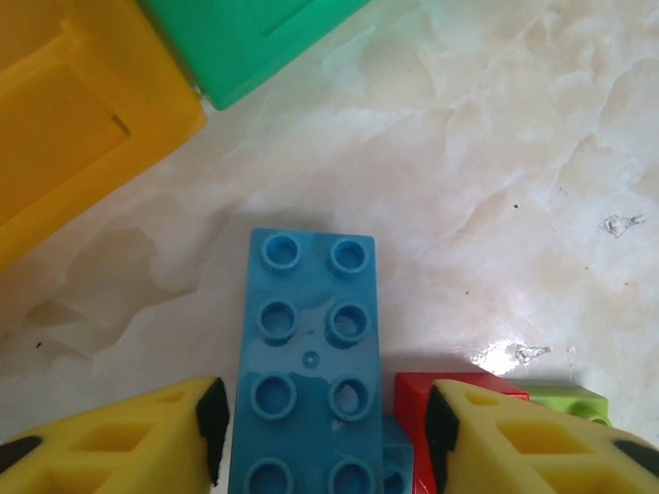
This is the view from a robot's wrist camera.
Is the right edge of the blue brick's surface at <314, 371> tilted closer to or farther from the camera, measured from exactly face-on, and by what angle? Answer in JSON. {"direction": "farther", "degrees": 5}
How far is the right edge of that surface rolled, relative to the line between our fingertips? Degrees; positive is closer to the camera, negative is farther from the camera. -6
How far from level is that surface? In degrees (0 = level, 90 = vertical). 23°
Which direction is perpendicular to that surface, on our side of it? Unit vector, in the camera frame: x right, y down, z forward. (0.12, -0.41, -0.91)
